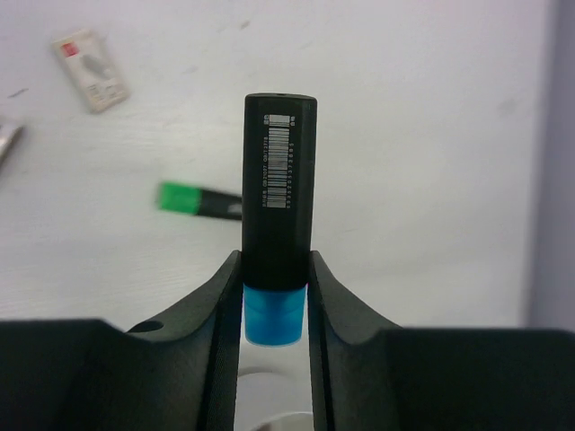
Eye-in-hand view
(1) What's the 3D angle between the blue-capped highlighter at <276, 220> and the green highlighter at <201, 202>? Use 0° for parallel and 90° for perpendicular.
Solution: 73°
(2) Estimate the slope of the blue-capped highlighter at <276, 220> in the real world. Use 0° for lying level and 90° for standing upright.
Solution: 13°
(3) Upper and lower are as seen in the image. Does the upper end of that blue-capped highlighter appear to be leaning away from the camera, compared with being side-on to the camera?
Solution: no
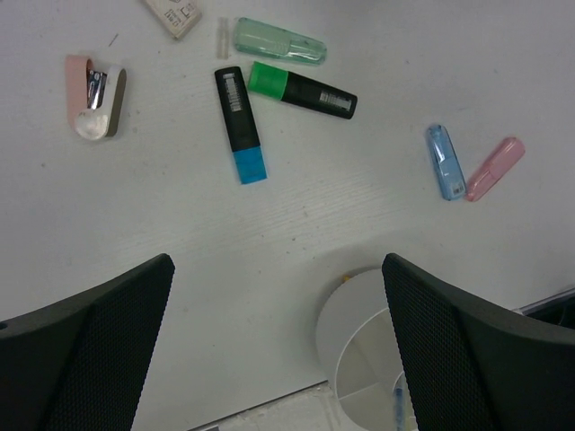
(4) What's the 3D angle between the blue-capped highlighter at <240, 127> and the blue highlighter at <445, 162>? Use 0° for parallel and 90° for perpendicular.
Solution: 11°
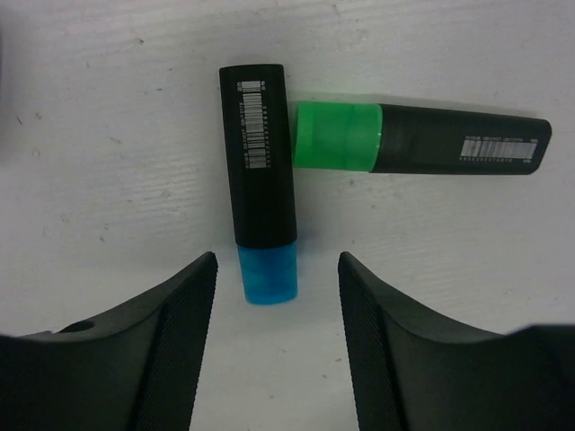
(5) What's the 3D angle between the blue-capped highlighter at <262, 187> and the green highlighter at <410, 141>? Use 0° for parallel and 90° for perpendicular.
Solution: 82°
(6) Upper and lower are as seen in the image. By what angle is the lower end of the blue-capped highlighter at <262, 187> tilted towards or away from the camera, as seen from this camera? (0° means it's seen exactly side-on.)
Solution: 20° away
